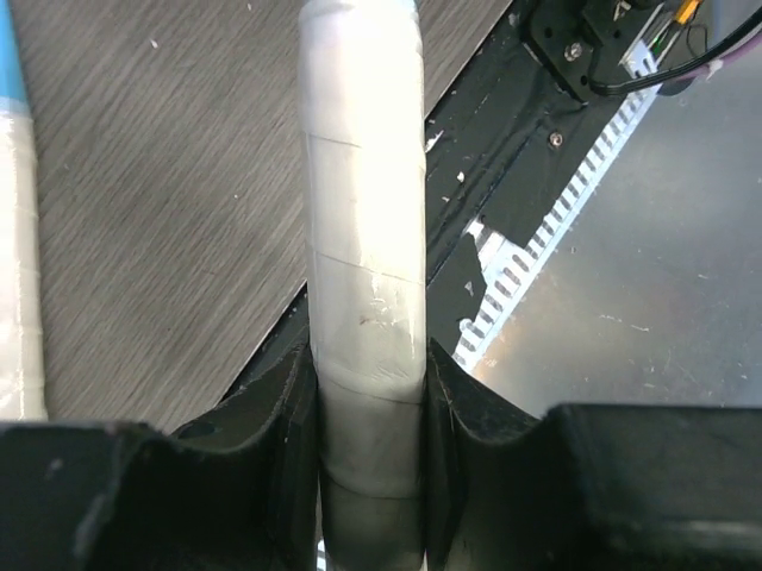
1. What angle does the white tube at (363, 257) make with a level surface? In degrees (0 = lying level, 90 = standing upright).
1°.
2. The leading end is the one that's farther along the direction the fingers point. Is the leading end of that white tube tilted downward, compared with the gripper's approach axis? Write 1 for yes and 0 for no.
0
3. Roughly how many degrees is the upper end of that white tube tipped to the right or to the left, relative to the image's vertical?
Left by 2°.
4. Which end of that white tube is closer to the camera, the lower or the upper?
Upper.
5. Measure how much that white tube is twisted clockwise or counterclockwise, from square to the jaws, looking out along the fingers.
CCW by 2°.
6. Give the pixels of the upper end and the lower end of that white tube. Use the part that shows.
(354, 0) and (373, 499)
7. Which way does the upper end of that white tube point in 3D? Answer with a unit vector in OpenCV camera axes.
[-0.03, -0.98, -0.18]
